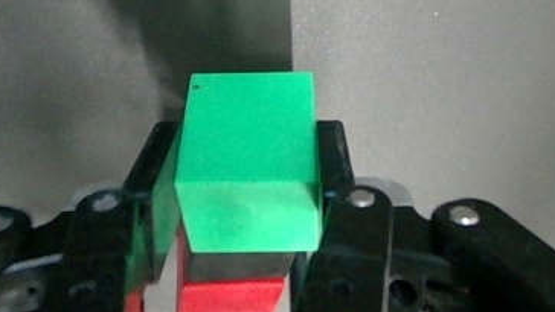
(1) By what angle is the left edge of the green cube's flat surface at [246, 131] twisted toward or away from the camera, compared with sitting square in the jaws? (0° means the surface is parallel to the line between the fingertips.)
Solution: Toward by 2°
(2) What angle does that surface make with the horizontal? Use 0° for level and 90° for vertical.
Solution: 90°
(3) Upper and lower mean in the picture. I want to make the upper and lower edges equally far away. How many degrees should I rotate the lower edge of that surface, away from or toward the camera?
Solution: Turn it away from the camera by 38°
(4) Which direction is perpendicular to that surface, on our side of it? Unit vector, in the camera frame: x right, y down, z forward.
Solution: x=0.01, y=-0.59, z=-0.81
